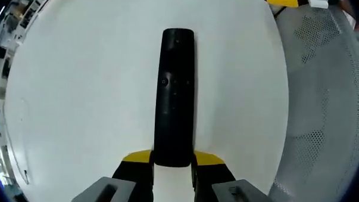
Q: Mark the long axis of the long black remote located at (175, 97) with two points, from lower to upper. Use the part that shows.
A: (173, 167) and (176, 28)
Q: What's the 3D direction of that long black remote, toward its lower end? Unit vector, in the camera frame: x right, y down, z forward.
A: (-0.01, 1.00, -0.07)
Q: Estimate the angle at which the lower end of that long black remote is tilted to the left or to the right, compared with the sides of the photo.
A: Left by 1 degree
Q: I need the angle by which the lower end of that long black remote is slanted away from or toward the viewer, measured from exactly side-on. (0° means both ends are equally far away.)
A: Toward by 8 degrees
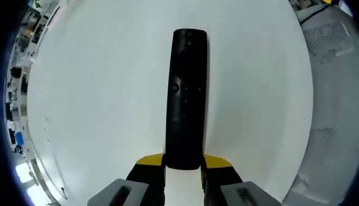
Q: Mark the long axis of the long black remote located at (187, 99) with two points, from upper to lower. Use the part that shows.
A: (190, 29) and (183, 169)
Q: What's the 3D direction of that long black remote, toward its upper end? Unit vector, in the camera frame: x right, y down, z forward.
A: (0.05, -1.00, -0.03)
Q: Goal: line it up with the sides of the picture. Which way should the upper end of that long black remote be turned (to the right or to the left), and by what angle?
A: Turn it left by 3 degrees
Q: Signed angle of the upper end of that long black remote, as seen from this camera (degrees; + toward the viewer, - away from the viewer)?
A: 0
